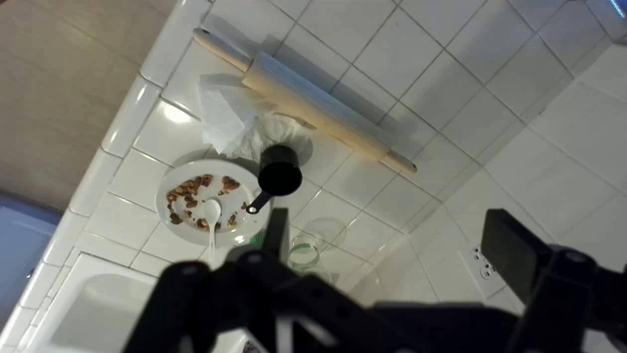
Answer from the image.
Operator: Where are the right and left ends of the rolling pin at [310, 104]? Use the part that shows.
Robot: [415, 171] and [194, 29]
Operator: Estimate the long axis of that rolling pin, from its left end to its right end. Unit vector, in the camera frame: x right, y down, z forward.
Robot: [0.81, 0.45, 0.36]
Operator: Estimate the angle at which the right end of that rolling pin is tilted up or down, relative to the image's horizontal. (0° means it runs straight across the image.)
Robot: down by 33°
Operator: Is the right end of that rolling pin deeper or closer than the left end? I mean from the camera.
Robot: deeper
